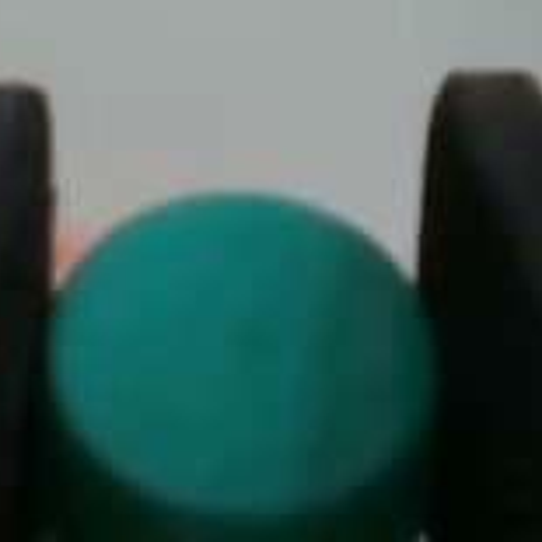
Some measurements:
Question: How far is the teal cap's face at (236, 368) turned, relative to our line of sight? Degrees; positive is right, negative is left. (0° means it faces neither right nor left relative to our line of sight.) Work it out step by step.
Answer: Normal (right, down, forward): x=0.10, y=-0.68, z=-0.72
Result: 7

